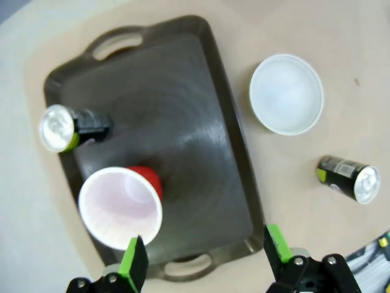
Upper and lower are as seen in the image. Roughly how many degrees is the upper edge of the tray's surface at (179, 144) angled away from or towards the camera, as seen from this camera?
towards by 5°
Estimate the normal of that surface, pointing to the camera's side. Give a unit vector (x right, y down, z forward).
(0.00, 0.10, -0.99)
